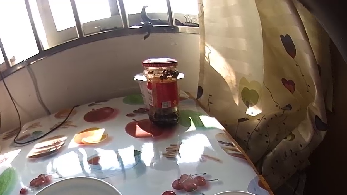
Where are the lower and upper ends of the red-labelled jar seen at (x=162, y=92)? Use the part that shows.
(x=165, y=126) and (x=158, y=58)
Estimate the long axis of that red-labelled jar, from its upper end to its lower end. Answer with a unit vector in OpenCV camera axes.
(0.03, 0.94, 0.33)
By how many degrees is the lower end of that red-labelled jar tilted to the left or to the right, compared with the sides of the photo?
6 deg right
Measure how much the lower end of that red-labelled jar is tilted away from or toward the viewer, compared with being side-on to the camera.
18 deg away
